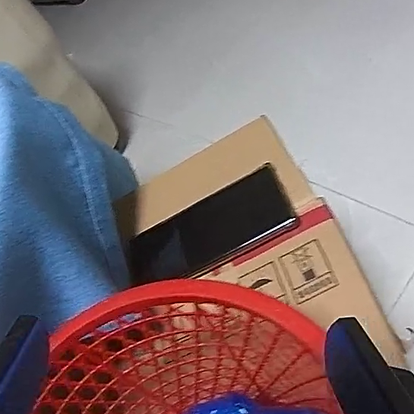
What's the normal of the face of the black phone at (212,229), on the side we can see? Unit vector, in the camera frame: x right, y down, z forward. (-0.45, -0.53, -0.72)
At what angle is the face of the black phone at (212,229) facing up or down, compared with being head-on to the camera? 34° up.
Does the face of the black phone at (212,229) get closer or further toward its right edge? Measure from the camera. Closer.
